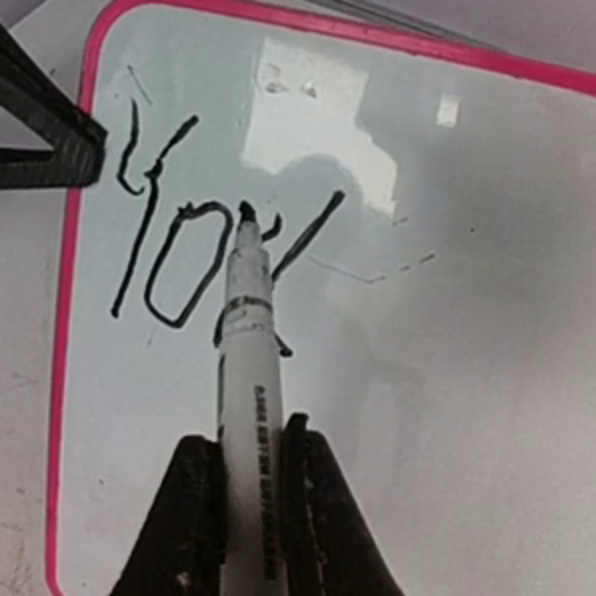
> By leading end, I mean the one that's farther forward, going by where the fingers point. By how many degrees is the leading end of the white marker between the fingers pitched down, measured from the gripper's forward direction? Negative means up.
-2
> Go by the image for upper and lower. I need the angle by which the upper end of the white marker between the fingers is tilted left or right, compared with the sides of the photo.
0 degrees.
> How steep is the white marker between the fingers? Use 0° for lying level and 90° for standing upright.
17 degrees.
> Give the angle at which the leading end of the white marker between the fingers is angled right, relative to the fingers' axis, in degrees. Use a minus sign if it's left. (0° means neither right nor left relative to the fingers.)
0
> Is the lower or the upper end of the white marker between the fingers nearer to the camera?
Lower.
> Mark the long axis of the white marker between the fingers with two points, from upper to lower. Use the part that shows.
[248, 202] and [250, 595]
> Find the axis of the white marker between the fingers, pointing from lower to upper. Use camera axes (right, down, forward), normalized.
[-0.06, -0.69, 0.73]
